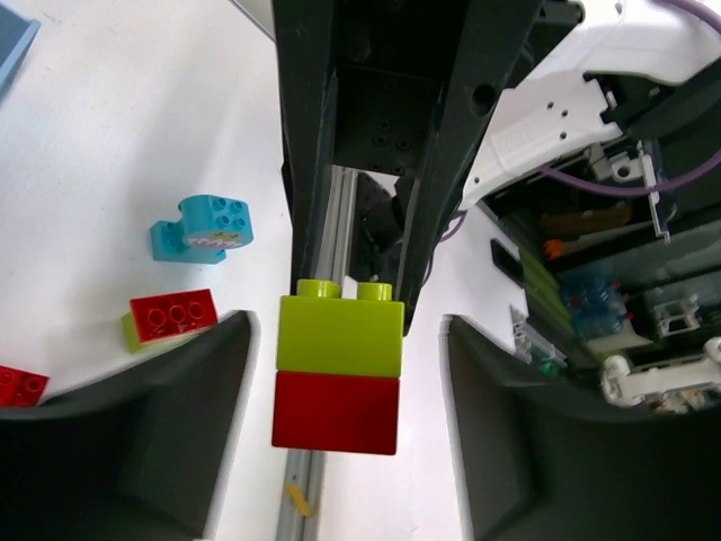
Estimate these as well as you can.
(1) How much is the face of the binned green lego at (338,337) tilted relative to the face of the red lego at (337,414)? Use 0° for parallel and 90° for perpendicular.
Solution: 1°
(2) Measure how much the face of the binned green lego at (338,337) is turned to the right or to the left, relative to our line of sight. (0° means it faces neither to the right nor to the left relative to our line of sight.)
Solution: To the left by 4°
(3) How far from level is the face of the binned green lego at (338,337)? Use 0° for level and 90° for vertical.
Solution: 53°
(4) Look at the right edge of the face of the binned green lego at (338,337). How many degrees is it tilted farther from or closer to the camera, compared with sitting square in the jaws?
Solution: Closer to the camera by 1°
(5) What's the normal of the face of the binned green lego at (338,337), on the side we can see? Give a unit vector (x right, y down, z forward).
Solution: (-0.03, -0.08, -1.00)
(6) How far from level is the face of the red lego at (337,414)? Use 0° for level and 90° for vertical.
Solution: 54°
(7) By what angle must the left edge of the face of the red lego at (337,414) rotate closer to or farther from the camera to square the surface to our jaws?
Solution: Turn it closer to the camera by 2°
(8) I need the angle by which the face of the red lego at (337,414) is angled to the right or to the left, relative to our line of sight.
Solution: To the left by 5°
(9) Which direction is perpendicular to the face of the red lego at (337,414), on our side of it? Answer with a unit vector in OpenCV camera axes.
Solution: (-0.04, -0.06, -1.00)
